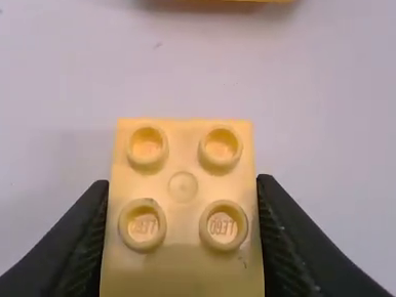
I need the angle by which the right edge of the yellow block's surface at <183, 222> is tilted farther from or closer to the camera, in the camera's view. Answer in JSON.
{"direction": "farther", "degrees": 2}
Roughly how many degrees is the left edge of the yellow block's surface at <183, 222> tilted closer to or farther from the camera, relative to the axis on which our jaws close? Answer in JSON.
{"direction": "closer", "degrees": 2}
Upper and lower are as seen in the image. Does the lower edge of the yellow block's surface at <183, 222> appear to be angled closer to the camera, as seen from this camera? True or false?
true
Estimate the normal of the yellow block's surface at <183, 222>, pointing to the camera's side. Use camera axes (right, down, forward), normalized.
(0.07, -0.32, -0.95)
